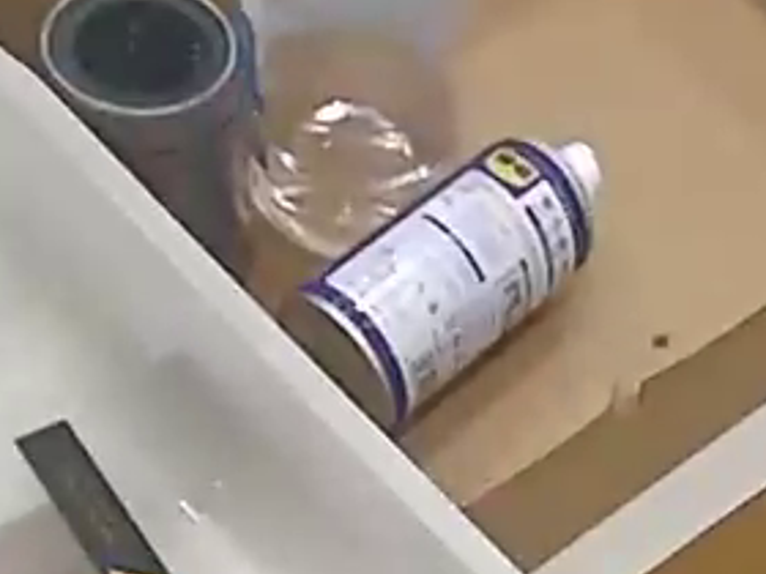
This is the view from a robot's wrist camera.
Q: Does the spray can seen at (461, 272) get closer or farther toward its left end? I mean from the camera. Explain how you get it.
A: Ends: left (333, 384); right (597, 156)
Axis, right to left (right, down, forward): (-0.68, 0.54, -0.49)
Result: Closer
